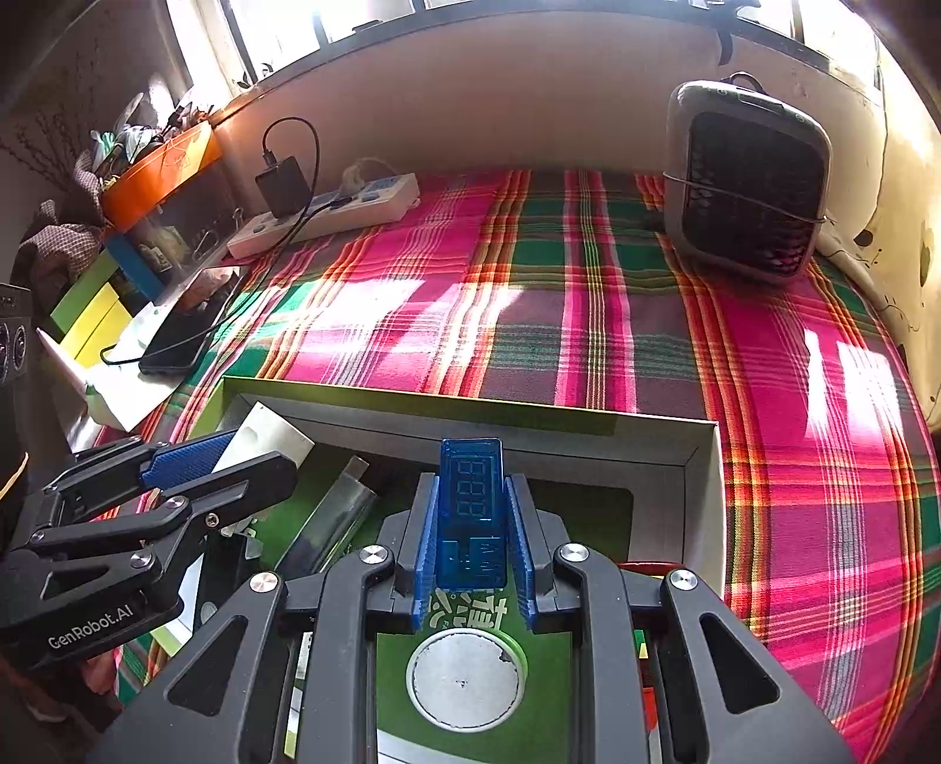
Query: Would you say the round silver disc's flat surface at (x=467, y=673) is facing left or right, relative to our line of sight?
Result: Left
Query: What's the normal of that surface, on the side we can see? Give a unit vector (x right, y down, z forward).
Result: (-0.19, -0.59, -0.79)
